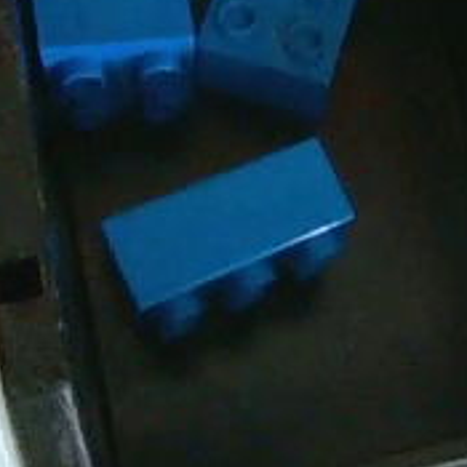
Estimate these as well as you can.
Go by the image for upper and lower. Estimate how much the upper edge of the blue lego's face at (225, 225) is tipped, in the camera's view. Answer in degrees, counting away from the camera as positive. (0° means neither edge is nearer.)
17

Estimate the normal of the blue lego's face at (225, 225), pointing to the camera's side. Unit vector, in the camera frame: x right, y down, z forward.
x=0.07, y=-0.28, z=-0.96

